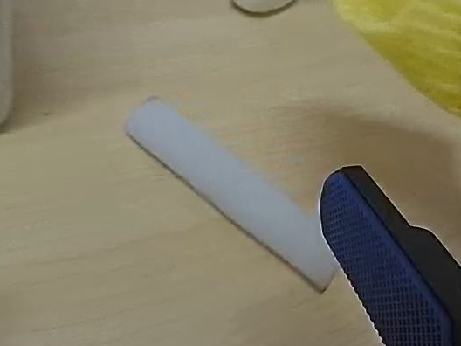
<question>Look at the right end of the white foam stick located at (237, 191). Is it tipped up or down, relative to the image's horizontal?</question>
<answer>down</answer>
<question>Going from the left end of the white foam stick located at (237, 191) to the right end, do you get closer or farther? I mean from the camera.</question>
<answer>closer</answer>
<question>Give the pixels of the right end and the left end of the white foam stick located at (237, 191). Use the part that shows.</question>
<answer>(339, 271) and (136, 109)</answer>
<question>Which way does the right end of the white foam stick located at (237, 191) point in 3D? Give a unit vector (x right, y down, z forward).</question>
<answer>[0.76, 0.61, -0.23]</answer>
